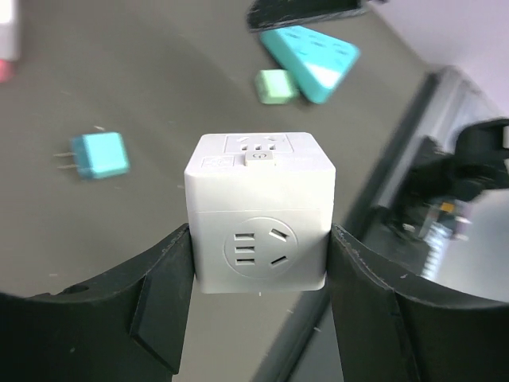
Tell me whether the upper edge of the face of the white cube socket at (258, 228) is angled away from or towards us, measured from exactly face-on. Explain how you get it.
Normal (right, down, forward): [0.03, 0.39, -0.92]
Result: Towards.
